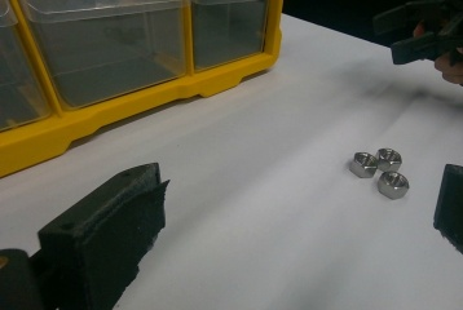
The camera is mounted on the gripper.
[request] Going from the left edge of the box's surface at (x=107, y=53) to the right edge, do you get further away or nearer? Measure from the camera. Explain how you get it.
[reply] Normal (right, down, forward): [0.69, 0.51, -0.52]
Result: further away
